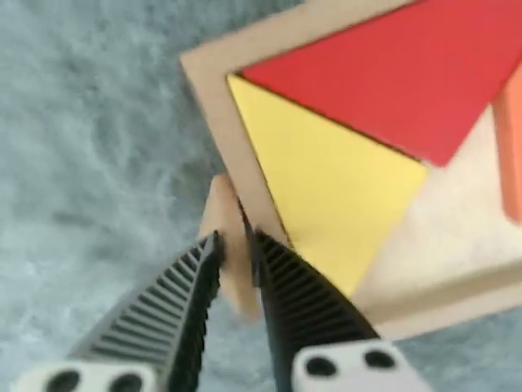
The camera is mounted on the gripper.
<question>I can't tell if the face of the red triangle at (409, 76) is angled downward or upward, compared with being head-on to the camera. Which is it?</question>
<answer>down</answer>
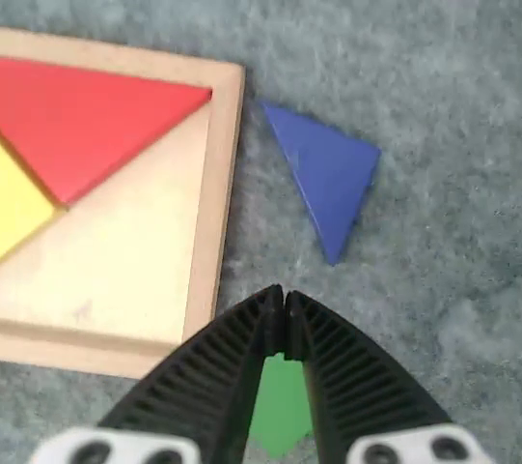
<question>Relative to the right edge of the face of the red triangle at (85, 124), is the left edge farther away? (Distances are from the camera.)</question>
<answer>yes</answer>
